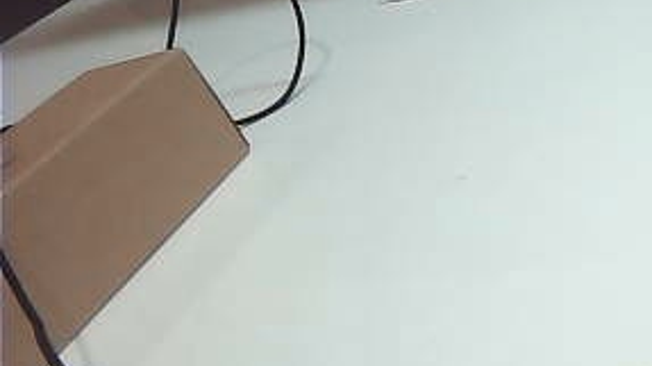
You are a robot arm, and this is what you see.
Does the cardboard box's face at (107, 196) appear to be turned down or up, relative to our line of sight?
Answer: up
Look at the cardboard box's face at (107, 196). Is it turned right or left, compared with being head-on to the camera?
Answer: right
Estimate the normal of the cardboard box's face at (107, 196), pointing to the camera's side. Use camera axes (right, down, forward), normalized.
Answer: x=0.79, y=-0.14, z=-0.60
